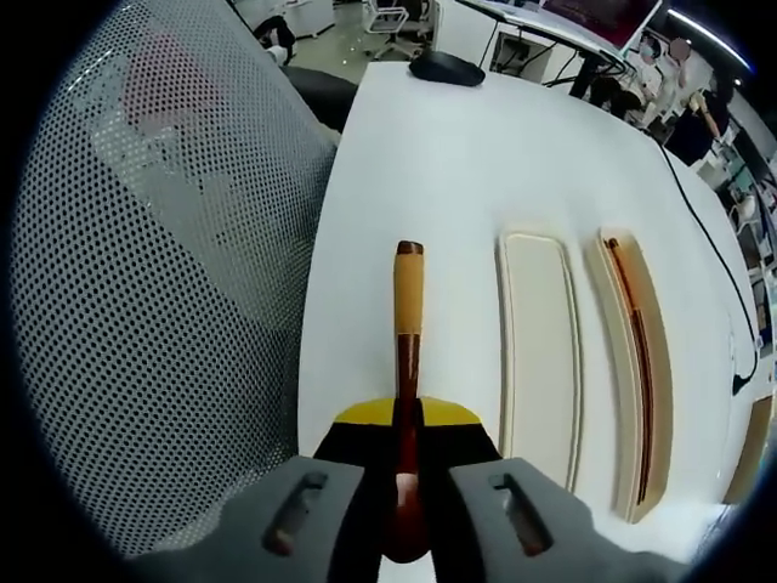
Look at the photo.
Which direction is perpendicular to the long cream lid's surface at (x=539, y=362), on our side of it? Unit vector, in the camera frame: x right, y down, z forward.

(-0.03, -0.34, -0.94)

